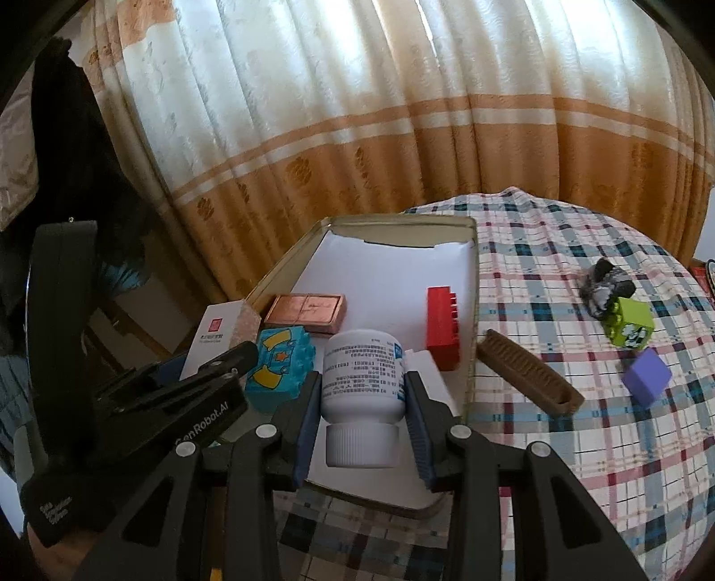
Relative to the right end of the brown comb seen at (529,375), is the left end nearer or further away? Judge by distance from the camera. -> further away
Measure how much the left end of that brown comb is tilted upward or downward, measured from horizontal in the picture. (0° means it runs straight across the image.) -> up by 37 degrees
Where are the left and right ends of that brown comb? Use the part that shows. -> (481,340) and (576,412)
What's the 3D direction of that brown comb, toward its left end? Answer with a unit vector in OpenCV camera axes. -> [-0.50, -0.41, 0.76]
